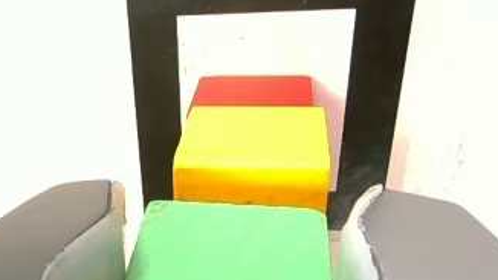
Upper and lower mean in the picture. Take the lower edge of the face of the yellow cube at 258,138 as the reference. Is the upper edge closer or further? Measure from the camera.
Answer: further
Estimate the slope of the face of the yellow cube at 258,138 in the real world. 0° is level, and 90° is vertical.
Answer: 88 degrees
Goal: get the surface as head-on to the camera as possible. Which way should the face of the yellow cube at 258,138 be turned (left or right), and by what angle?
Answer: turn it 4 degrees left
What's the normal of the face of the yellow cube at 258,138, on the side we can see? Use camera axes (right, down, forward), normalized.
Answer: x=0.02, y=-0.90, z=-0.43
